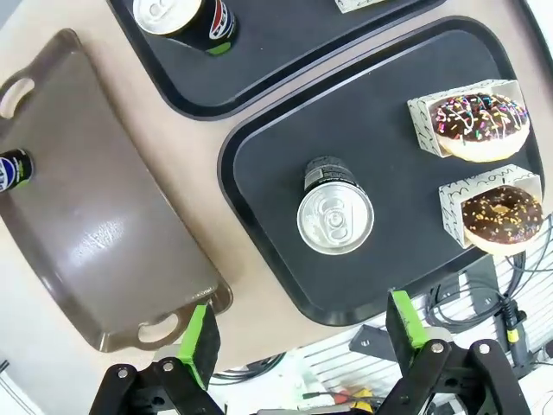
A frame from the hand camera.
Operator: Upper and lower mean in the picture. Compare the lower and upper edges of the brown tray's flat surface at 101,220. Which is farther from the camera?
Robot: the lower edge
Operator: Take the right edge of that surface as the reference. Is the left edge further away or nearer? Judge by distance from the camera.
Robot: further away
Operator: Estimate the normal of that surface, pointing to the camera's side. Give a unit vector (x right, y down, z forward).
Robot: [-0.07, 0.32, -0.94]
